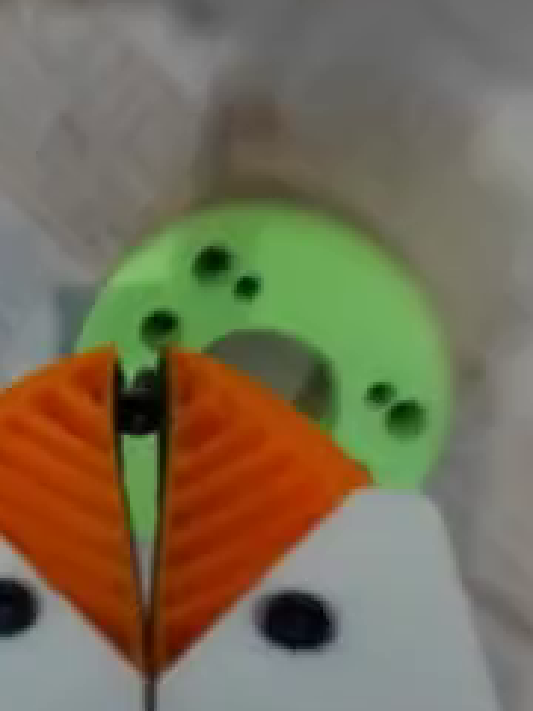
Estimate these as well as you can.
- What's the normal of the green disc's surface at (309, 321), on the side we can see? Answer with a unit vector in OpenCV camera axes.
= (0.07, 0.30, -0.95)
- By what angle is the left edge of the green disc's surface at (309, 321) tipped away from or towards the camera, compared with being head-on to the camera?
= towards the camera by 6 degrees
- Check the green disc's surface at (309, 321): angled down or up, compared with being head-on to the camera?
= down
